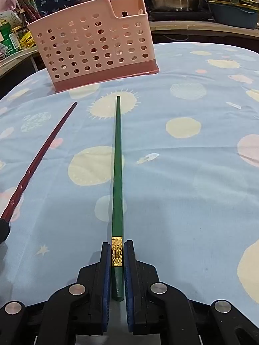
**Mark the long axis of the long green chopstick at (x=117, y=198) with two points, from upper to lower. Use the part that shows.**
(x=118, y=96) and (x=117, y=301)

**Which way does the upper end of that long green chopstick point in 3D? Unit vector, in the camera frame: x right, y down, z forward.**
(-0.03, -0.70, 0.71)

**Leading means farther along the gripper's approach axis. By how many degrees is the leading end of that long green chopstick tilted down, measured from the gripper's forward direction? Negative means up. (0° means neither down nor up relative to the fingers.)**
-37

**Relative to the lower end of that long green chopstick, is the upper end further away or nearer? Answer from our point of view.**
Further away

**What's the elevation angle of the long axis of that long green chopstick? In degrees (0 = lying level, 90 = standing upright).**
2 deg

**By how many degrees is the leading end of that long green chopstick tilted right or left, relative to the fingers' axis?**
0 deg

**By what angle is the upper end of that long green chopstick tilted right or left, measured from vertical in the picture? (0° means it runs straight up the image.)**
0 deg

